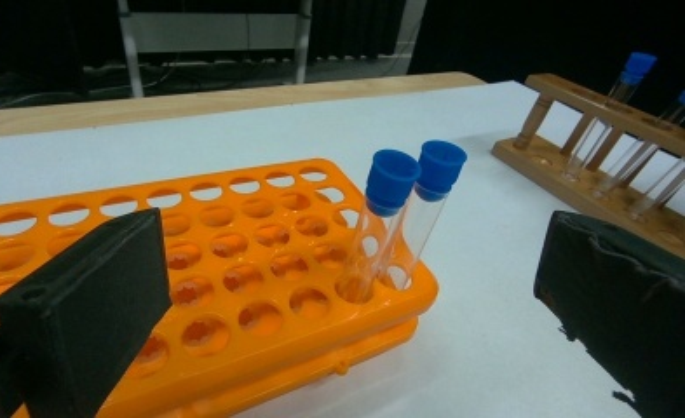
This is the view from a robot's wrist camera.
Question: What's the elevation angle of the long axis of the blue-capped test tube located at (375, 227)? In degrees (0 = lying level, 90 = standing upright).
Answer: 85 degrees

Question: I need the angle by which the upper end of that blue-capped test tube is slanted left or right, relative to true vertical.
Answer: Right by 1 degree

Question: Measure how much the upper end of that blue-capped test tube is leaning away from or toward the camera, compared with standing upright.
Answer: Toward by 5 degrees

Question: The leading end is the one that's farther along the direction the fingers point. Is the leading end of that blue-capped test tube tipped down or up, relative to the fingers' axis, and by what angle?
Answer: Down by 63 degrees

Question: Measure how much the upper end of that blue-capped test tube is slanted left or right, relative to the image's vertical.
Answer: Right by 19 degrees

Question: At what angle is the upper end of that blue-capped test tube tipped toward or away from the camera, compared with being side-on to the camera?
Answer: Toward by 46 degrees

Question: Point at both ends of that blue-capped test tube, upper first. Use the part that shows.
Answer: (401, 151) and (350, 301)

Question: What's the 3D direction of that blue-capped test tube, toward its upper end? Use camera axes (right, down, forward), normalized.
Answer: [0.17, -0.72, -0.68]

